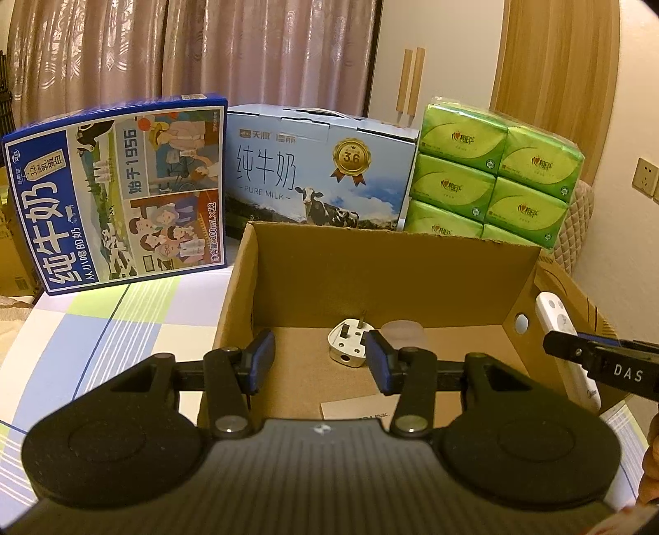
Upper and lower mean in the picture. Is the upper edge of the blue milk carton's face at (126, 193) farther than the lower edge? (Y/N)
N
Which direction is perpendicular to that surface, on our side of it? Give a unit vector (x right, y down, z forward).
(0.45, 0.58, -0.68)
